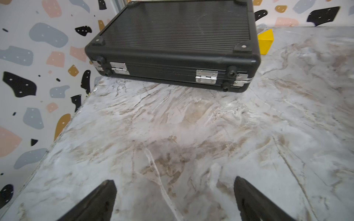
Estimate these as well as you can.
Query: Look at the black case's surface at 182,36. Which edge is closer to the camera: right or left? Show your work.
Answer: Normal (right, down, forward): x=-0.10, y=-0.56, z=-0.83
Result: Right
